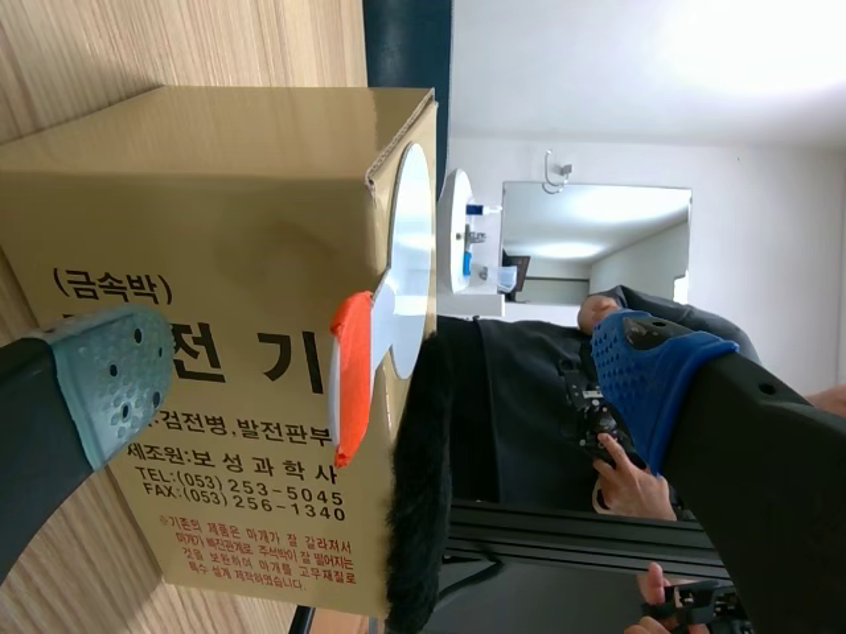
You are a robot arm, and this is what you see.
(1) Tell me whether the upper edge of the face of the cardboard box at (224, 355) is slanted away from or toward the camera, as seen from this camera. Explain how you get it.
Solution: Normal (right, down, forward): [-0.17, 0.53, -0.83]
Result: toward the camera
